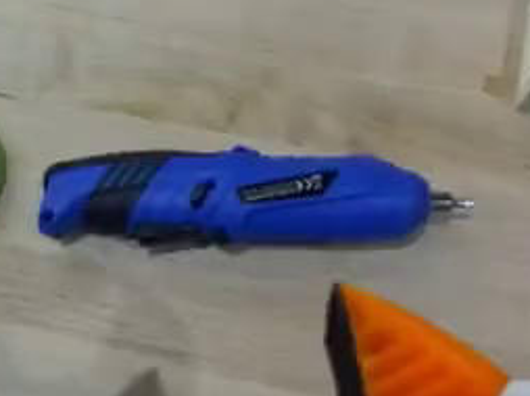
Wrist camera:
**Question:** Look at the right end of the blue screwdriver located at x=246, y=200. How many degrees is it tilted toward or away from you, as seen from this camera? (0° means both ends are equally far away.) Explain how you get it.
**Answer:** Ends: right x=472, y=206; left x=40, y=194
Axis, left to right (right, down, forward): [1.00, 0.04, 0.02]
Result: 0°

